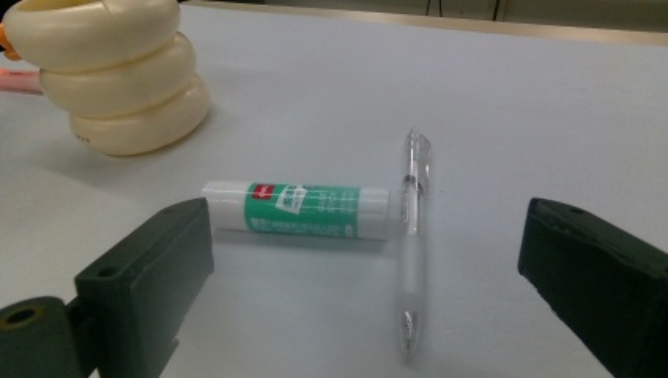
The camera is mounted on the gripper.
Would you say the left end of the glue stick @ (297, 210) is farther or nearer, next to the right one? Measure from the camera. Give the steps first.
Ends: left (201, 205); right (388, 214)
Axis, right to left (right, down, forward): [-0.98, -0.04, 0.19]
Result: Farther

